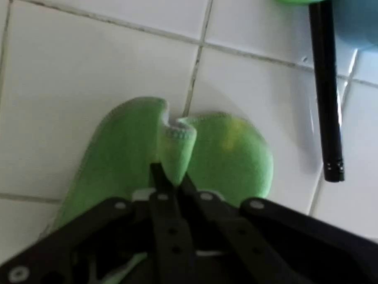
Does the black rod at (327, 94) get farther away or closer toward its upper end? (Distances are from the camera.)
Closer
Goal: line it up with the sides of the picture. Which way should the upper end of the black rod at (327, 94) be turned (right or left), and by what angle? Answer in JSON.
{"turn": "right", "degrees": 5}
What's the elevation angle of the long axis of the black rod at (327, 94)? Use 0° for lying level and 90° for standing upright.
1 deg
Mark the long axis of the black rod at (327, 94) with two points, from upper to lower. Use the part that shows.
(319, 1) and (334, 181)
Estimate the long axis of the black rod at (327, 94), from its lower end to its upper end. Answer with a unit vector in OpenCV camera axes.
[-0.18, -0.95, -0.26]
